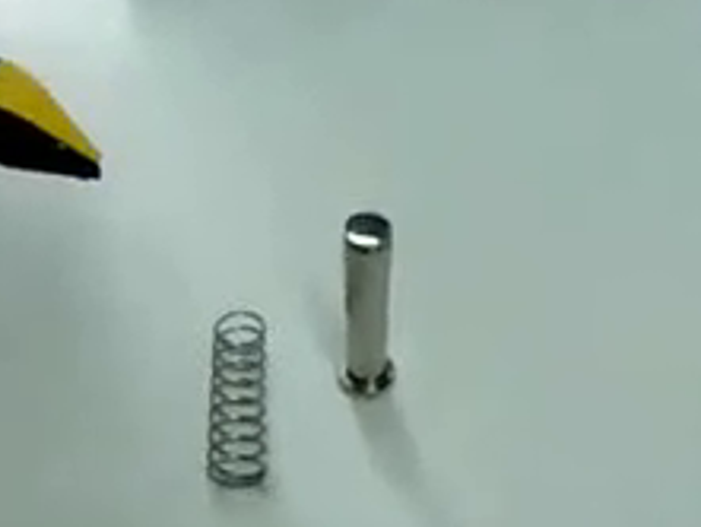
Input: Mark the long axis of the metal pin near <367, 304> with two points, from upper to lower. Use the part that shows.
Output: <367, 214> and <368, 395>
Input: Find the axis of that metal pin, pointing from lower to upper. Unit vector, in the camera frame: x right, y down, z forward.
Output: x=-0.02, y=-0.72, z=-0.69
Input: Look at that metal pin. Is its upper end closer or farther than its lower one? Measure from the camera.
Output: closer
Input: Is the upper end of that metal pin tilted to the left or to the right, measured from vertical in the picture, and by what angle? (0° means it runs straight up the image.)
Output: 0°
